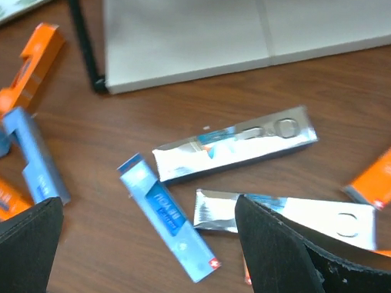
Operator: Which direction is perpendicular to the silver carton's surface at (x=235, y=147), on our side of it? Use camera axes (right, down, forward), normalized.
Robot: [-0.07, -0.25, -0.97]
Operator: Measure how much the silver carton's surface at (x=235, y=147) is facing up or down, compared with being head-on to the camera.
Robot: 14° up
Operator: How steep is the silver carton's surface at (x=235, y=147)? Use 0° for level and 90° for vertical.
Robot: 2°
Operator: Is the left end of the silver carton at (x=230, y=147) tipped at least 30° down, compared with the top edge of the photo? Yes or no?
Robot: no
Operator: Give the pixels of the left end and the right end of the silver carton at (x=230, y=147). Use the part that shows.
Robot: (x=157, y=169) and (x=312, y=122)
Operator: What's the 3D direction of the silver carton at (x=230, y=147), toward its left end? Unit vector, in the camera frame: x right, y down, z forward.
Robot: [-0.96, 0.29, 0.00]
